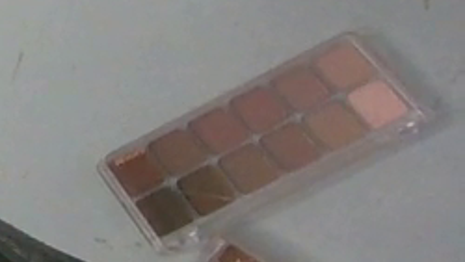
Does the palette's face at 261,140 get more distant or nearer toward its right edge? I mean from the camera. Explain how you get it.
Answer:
Normal (right, down, forward): [0.33, -0.29, -0.90]
Result: more distant
